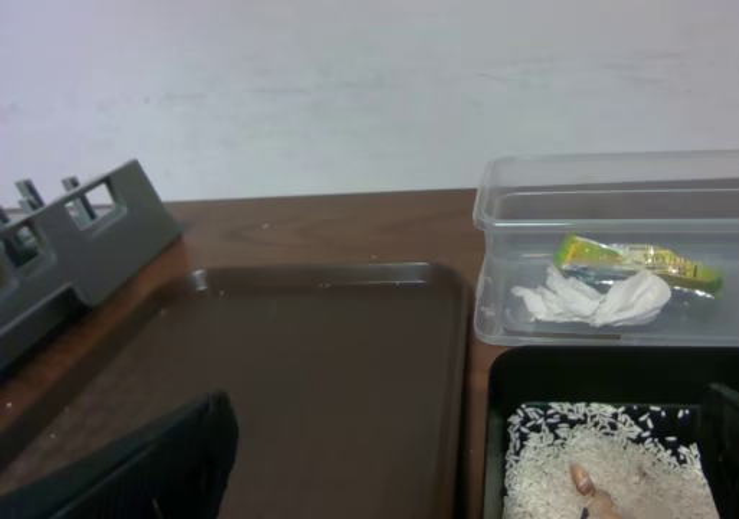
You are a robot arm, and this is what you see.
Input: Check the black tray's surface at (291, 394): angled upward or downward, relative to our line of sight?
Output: up
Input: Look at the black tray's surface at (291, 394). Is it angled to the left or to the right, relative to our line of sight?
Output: left
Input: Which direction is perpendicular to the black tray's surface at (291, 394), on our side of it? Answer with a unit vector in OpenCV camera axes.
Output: x=-0.17, y=-0.85, z=-0.49
